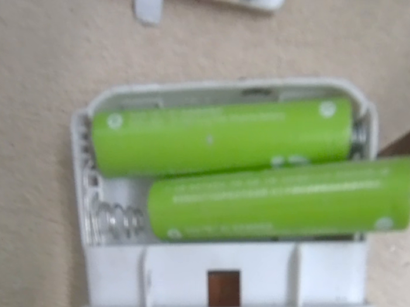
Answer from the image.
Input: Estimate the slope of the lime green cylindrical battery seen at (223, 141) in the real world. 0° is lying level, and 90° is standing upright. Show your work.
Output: Ends: right (353, 132); left (94, 150)
Axis, left to right (right, down, forward): [0.99, -0.07, -0.08]
Up: [-0.07, -0.17, -0.98]
Result: 1°
